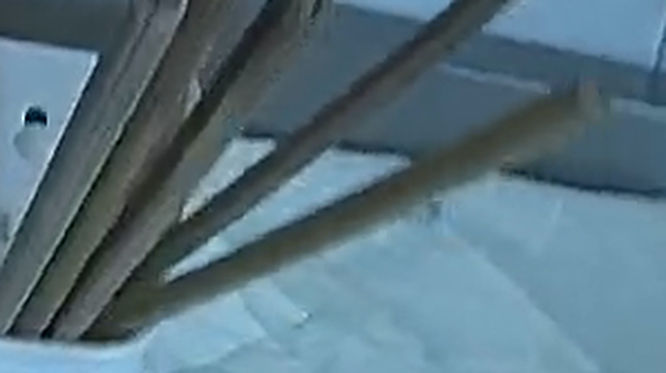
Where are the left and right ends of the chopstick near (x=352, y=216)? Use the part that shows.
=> (x=99, y=328) and (x=601, y=98)
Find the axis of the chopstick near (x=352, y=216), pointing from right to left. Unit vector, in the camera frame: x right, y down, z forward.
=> [-0.66, 0.32, 0.68]
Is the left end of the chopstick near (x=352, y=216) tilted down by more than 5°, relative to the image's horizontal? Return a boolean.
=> true
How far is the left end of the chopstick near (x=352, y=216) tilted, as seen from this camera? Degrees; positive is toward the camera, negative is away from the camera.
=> -45
